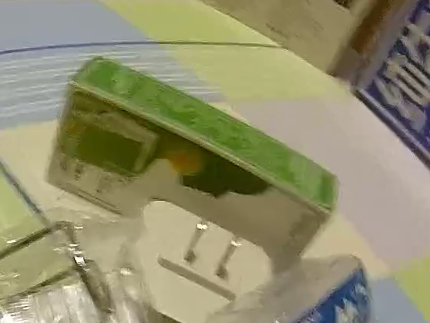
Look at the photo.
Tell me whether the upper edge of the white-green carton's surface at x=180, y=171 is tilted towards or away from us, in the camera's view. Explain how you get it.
Normal (right, down, forward): x=-0.21, y=0.44, z=-0.87
Result: towards
